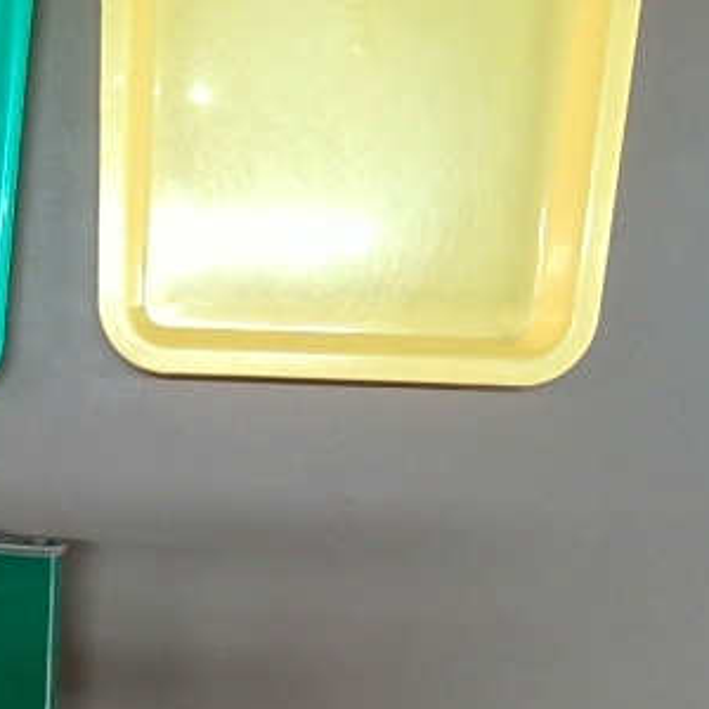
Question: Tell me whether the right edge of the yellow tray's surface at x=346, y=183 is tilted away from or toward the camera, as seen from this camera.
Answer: away from the camera

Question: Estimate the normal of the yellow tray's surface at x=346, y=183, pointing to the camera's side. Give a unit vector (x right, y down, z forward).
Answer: (0.19, 0.00, -0.98)

